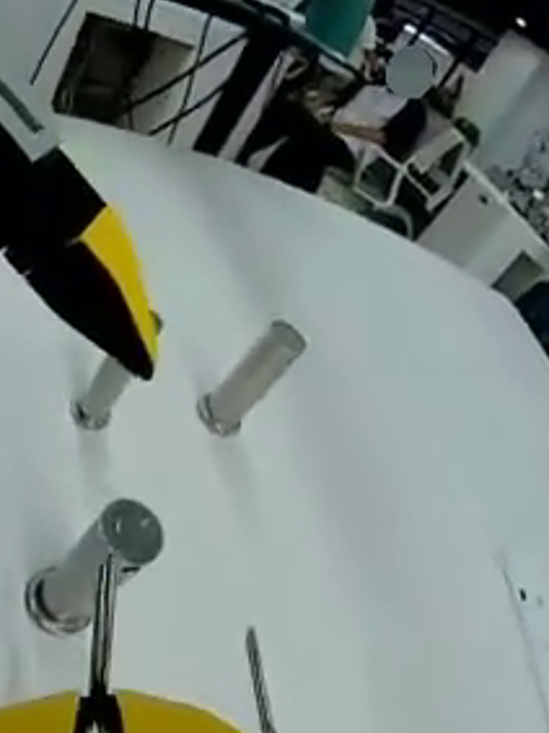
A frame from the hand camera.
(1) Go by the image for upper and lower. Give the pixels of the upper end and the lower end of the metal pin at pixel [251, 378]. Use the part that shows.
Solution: [295, 328] and [207, 427]
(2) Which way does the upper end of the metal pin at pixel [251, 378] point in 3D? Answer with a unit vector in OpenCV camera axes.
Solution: (0.59, -0.64, -0.49)
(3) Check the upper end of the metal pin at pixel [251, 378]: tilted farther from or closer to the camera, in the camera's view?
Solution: Closer to the camera
